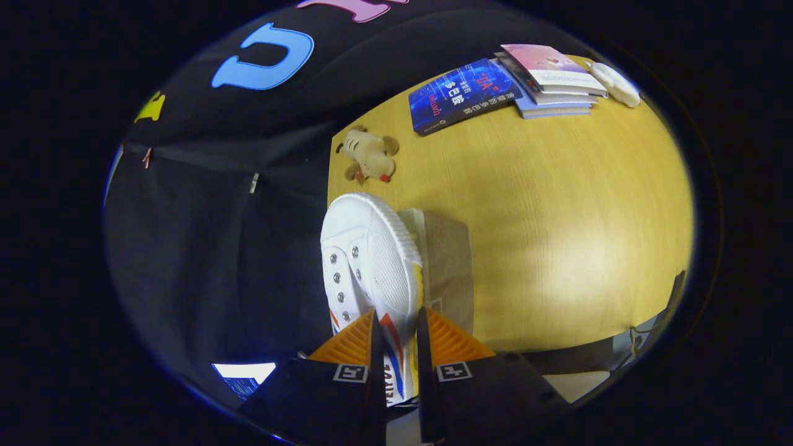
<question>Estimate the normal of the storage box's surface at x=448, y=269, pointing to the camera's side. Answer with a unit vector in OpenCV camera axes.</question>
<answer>[0.79, -0.14, -0.60]</answer>
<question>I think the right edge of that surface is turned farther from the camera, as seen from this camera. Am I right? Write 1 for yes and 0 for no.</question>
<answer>1</answer>
